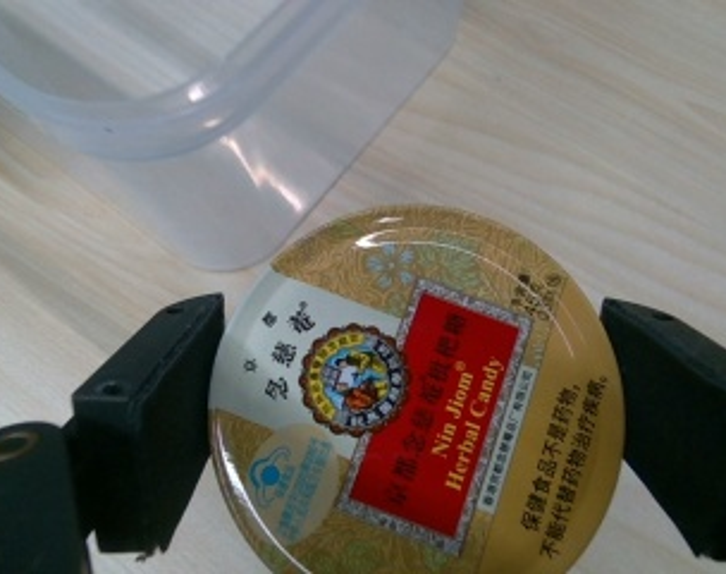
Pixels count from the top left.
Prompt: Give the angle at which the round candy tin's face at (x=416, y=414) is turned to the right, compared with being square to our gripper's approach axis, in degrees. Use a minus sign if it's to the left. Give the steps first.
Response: Normal (right, down, forward): [0.03, -0.18, -0.98]
Fingers: [-0.01, -0.31, 0.95]
Result: 1

